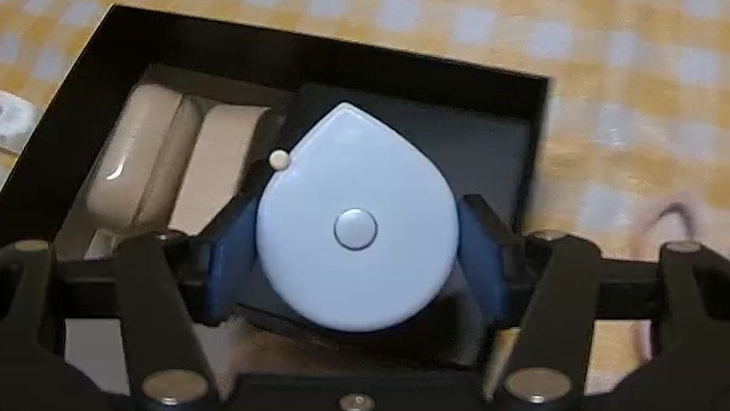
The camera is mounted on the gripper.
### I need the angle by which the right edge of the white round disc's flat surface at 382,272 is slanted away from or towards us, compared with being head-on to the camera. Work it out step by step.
Normal (right, down, forward): (-0.03, -0.09, -1.00)
Result: 0 degrees

